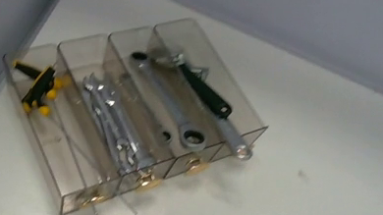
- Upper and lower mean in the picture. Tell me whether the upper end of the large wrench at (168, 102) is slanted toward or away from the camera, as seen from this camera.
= away
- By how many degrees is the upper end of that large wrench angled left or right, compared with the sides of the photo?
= 33° left
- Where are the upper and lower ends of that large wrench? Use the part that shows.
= (135, 51) and (200, 150)
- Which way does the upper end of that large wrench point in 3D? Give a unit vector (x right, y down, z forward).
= x=-0.42, y=-0.59, z=0.69
